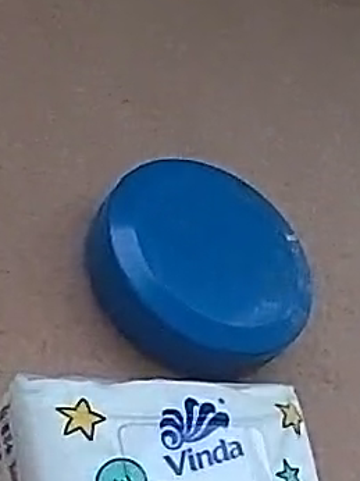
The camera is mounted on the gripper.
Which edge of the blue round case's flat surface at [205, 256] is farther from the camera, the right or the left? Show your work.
Normal (right, down, forward): x=0.47, y=-0.54, z=-0.70
Result: right

